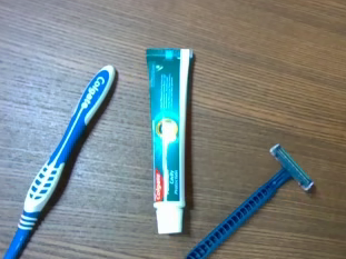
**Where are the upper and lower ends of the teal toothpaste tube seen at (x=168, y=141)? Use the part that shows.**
(x=168, y=46) and (x=170, y=233)

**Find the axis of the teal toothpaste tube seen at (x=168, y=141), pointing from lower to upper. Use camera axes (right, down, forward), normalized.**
x=0.01, y=-0.95, z=0.32

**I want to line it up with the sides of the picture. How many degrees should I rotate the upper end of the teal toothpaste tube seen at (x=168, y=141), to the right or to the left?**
turn it to the right by 1°

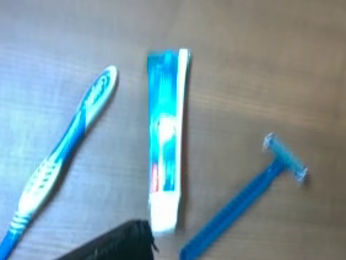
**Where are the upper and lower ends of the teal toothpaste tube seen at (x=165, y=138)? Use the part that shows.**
(x=170, y=48) and (x=161, y=233)

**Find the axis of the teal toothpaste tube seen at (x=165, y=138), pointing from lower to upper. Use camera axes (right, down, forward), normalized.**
x=0.03, y=-0.94, z=0.35

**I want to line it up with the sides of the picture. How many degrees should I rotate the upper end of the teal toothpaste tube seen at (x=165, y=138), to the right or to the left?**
turn it to the left by 3°

